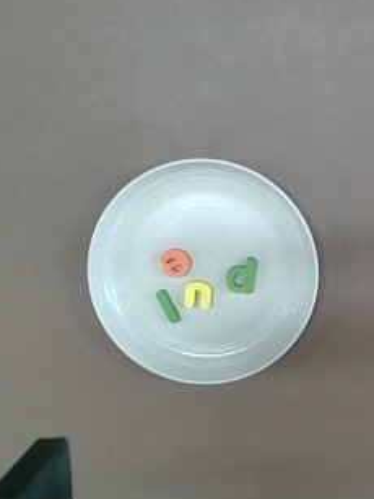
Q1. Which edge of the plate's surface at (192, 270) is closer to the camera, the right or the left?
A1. The right edge.

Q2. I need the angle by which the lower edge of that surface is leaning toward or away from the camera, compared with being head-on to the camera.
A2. 11° away from the camera.

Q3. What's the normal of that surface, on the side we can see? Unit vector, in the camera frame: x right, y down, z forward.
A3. (-0.17, 0.15, -0.97)

